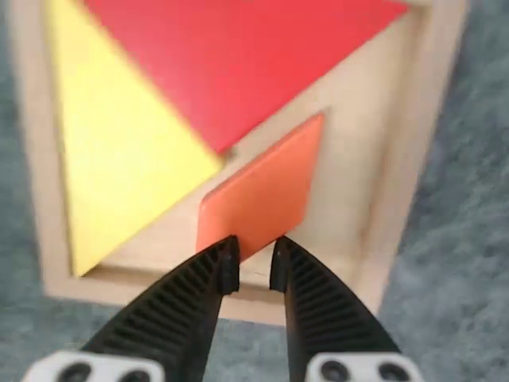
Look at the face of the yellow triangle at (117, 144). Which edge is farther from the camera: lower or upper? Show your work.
Normal (right, down, forward): x=-0.05, y=0.38, z=-0.92
Result: lower

